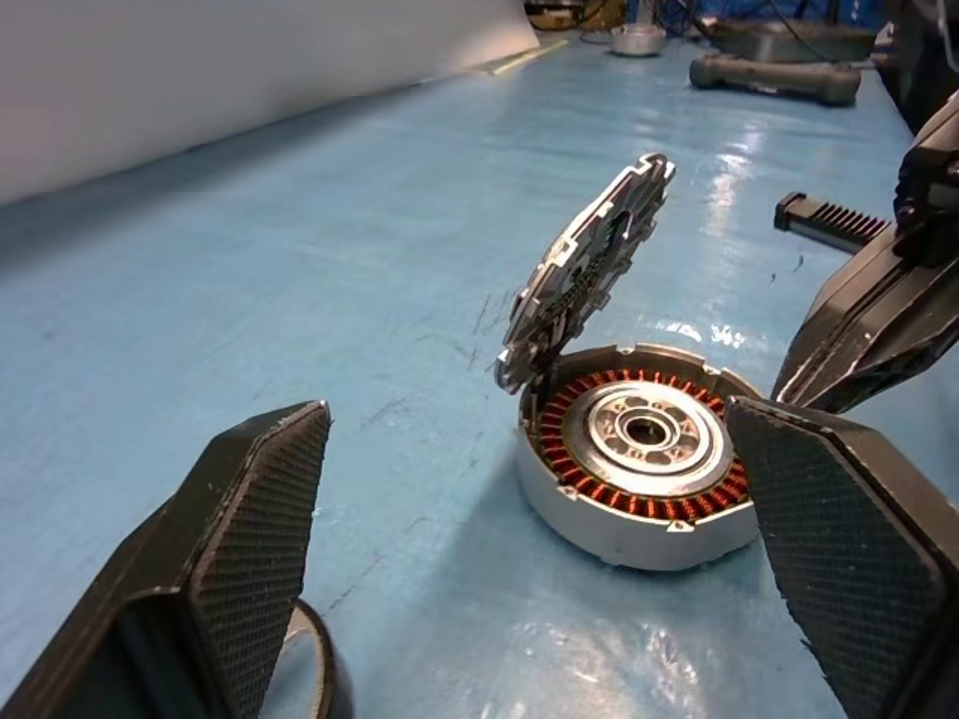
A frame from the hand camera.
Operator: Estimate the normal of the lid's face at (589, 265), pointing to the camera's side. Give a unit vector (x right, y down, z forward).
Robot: x=0.68, y=0.60, z=-0.42
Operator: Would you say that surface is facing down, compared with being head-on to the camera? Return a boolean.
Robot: True
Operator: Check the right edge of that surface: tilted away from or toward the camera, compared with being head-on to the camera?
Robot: Away.
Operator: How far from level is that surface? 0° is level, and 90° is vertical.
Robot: 76°.
